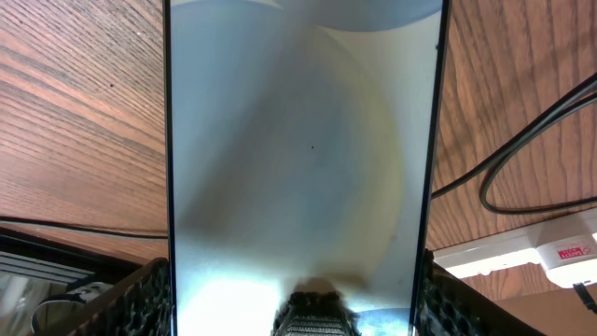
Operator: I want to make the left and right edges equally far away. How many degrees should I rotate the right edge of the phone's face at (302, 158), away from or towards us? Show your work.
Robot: Normal (right, down, forward): [-0.05, 0.21, -0.98]
Result: turn it 2 degrees away from us
